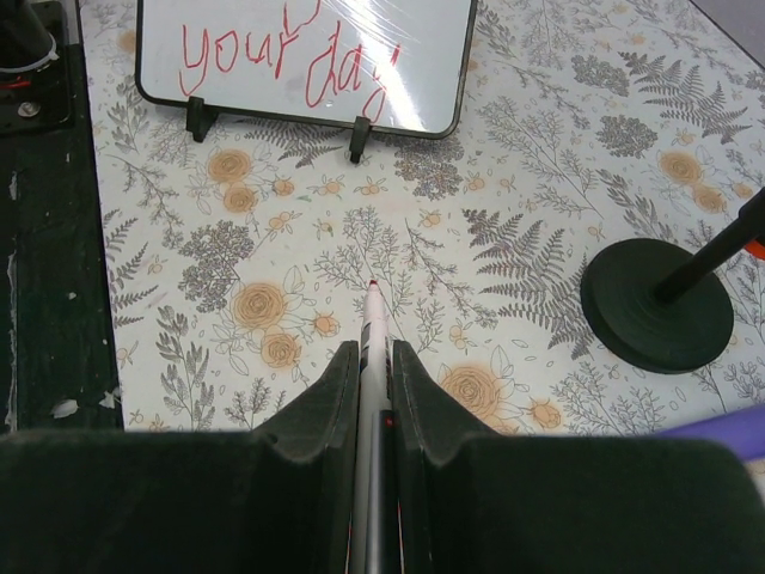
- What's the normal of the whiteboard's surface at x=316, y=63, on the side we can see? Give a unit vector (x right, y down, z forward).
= x=-0.07, y=0.17, z=-0.98
